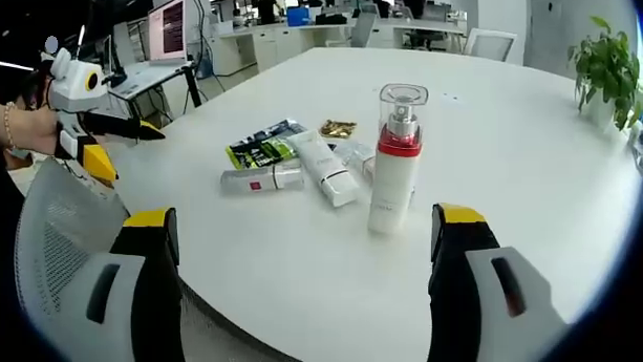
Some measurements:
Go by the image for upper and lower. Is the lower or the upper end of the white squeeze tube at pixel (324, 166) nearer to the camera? The lower end.
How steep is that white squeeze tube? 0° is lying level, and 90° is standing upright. 5 deg.
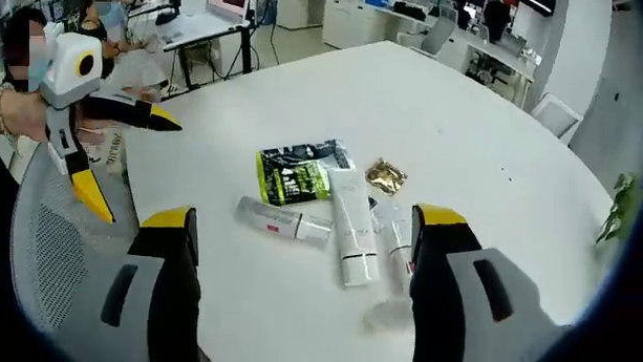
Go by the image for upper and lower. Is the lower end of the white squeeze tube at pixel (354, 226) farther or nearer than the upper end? Nearer.
